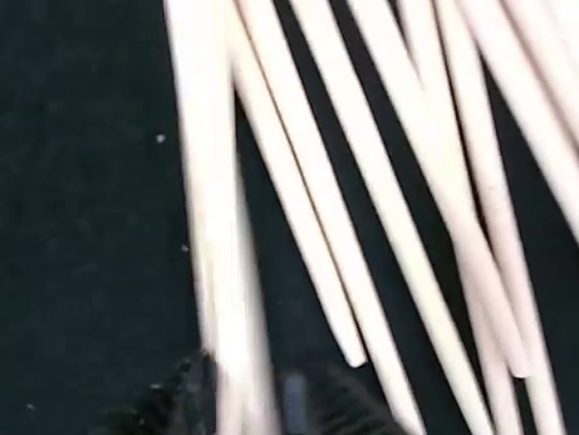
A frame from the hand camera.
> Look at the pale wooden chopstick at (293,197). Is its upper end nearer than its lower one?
Yes
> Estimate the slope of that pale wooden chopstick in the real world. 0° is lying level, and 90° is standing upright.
2 degrees
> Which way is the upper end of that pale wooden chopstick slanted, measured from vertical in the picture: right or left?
Left
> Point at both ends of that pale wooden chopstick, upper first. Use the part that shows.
(223,11) and (358,365)
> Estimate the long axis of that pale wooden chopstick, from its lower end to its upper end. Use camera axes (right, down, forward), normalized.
x=-0.36, y=-0.90, z=-0.27
